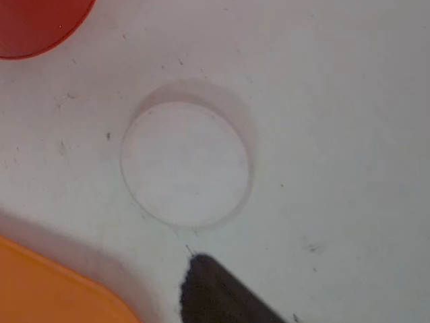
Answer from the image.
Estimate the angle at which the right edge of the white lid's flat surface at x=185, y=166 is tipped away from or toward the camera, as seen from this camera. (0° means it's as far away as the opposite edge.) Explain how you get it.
Normal (right, down, forward): [-0.04, -0.21, -0.98]
Result: 5° toward the camera

